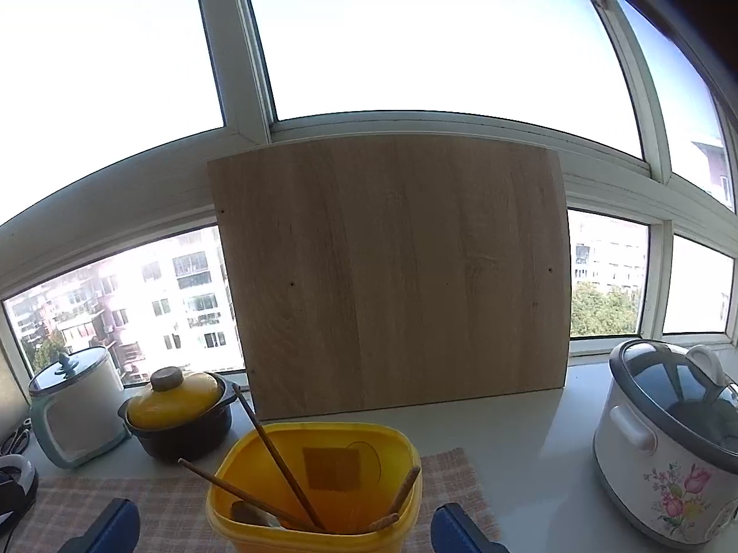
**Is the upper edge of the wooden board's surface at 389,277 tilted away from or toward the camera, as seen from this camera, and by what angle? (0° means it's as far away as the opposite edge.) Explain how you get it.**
Normal (right, down, forward): x=0.13, y=0.08, z=-0.99
Result: Toward by 5°.

